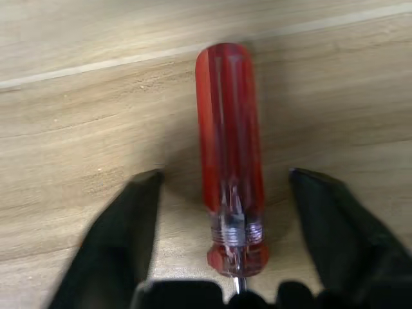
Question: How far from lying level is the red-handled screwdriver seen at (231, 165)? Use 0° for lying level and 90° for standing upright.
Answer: 2 degrees

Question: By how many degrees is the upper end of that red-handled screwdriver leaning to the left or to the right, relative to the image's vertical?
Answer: Left by 5 degrees

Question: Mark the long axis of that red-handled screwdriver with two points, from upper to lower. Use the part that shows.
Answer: (220, 43) and (241, 292)

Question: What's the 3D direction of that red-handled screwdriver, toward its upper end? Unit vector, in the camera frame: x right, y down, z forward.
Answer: x=-0.08, y=-1.00, z=0.03

